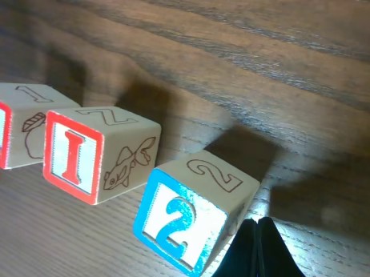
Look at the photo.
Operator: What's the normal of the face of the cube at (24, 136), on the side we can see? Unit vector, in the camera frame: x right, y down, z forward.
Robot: [0.82, 0.34, -0.45]
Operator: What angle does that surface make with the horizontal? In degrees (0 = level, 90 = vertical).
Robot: 87 degrees
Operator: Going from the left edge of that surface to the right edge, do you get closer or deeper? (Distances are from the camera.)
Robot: Deeper
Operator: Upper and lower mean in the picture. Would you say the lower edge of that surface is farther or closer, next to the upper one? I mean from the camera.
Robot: Farther
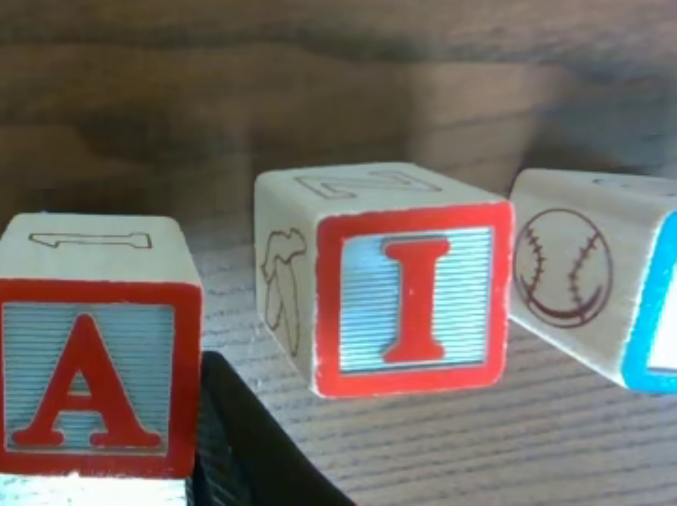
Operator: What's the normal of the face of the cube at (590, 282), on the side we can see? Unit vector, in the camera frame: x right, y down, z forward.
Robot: [-0.90, -0.06, -0.42]
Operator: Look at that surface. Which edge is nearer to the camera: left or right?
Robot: Right
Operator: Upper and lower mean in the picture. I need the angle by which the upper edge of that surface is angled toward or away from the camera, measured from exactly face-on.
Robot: 3 degrees away
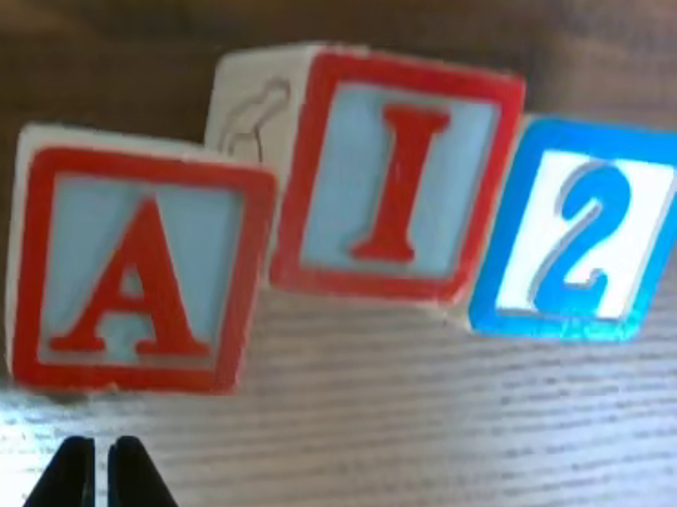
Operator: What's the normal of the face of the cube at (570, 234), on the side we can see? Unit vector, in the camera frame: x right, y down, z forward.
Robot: [0.51, 0.26, -0.82]
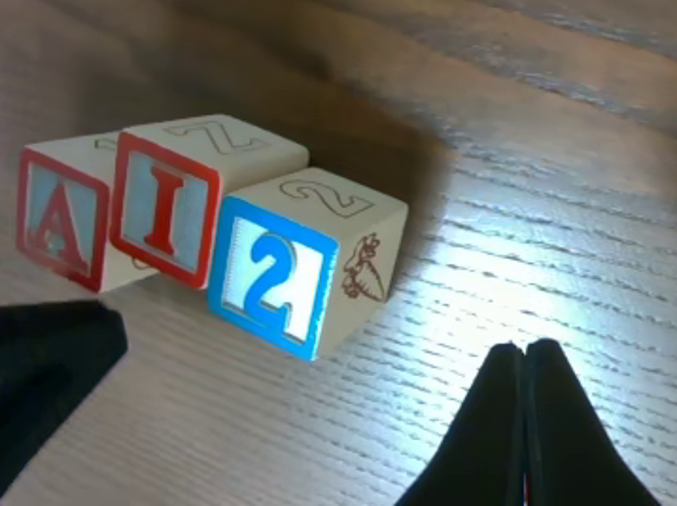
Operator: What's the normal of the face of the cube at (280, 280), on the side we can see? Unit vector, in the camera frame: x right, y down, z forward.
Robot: [-0.55, 0.29, -0.78]
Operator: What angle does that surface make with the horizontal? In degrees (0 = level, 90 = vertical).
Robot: 1 degree
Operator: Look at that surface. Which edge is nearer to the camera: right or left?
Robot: Right
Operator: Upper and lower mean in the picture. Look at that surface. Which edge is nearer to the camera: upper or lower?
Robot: Upper
